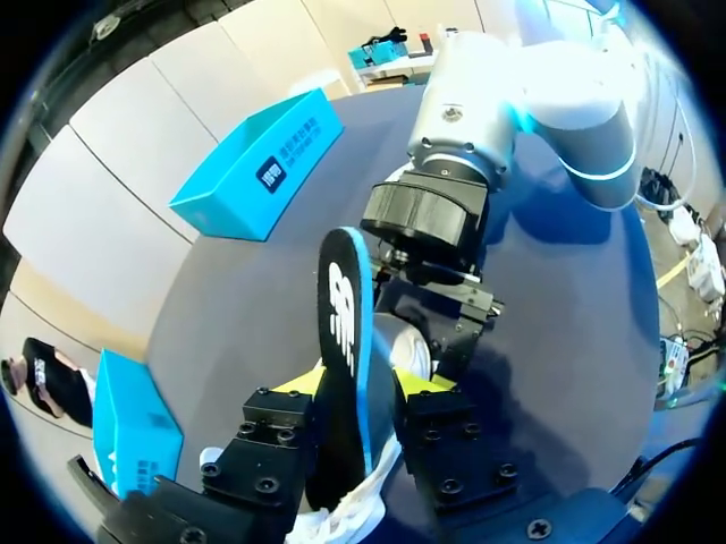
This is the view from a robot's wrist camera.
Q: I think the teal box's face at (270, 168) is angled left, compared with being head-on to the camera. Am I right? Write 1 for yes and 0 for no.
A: 0
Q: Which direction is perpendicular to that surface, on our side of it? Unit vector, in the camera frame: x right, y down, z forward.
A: (0.86, 0.16, -0.48)
